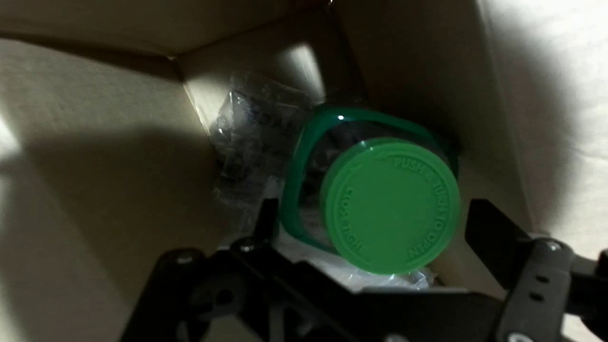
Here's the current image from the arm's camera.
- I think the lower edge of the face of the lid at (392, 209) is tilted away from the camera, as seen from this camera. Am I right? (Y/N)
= Y
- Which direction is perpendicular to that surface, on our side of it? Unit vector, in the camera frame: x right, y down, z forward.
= (0.06, 0.25, -0.97)
